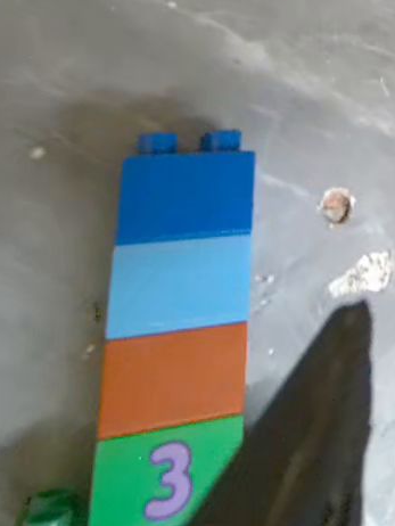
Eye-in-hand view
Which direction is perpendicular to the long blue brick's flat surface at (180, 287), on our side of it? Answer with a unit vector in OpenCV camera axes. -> [0.06, 0.06, -1.00]
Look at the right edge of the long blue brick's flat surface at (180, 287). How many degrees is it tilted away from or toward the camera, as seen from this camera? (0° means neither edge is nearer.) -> away from the camera by 3°
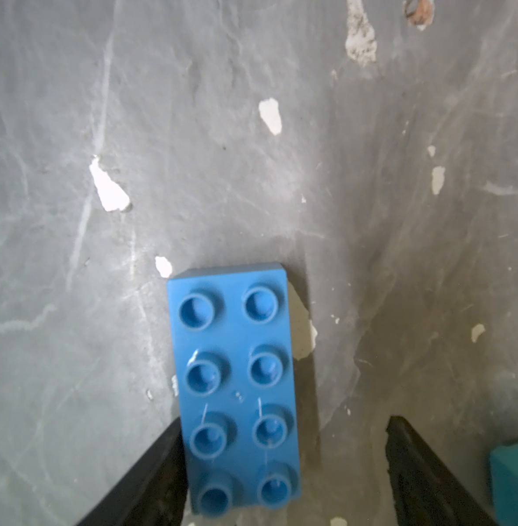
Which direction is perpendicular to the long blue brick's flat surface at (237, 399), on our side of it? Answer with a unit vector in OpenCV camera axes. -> [0.02, 0.06, -1.00]
